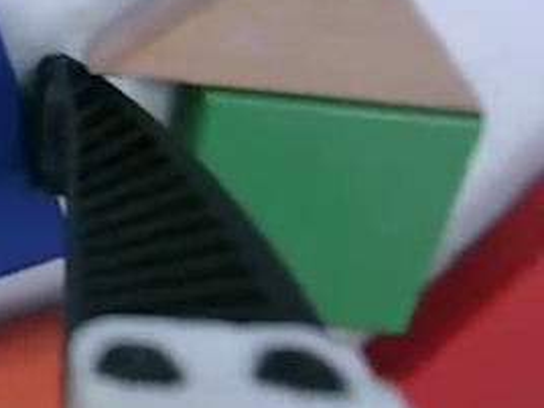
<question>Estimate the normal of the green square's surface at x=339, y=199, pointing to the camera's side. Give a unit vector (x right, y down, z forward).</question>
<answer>x=0.25, y=0.60, z=-0.76</answer>
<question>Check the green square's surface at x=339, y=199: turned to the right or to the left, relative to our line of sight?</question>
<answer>right</answer>
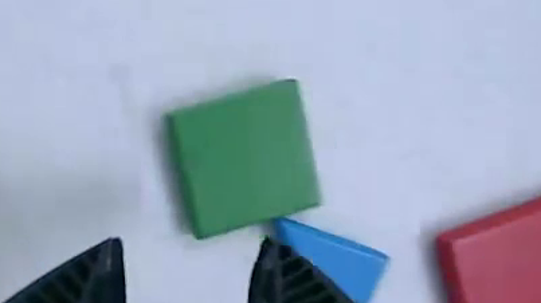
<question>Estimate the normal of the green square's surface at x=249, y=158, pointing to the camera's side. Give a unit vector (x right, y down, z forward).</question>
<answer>x=0.27, y=0.06, z=-0.96</answer>
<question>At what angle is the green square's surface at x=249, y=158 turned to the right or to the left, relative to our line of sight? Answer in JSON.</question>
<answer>{"direction": "right", "degrees": 14}</answer>
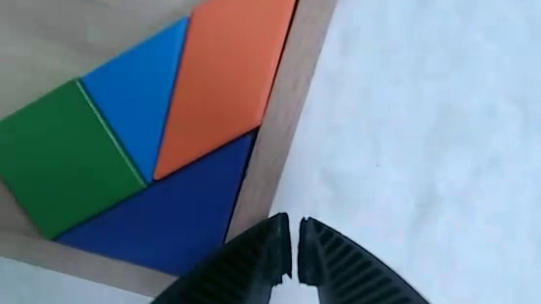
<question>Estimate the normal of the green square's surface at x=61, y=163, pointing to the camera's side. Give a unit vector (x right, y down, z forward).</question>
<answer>x=-0.14, y=0.19, z=-0.97</answer>
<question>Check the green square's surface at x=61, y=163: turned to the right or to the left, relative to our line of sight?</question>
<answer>left</answer>
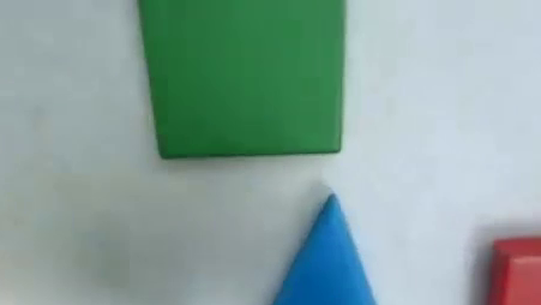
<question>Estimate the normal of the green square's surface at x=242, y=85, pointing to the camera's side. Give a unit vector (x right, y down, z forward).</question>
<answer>x=-0.10, y=0.23, z=-0.97</answer>
